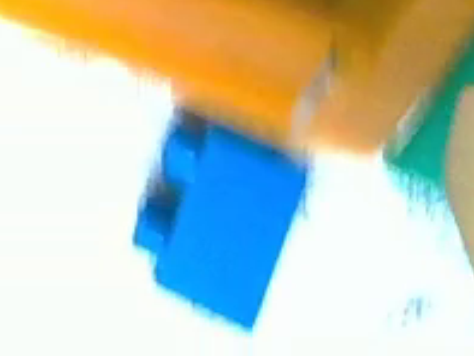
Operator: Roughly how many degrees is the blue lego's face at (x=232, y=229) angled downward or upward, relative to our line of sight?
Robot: 15° down
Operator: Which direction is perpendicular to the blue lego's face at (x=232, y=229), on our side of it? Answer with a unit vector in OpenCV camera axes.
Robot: (0.07, 0.21, -0.98)
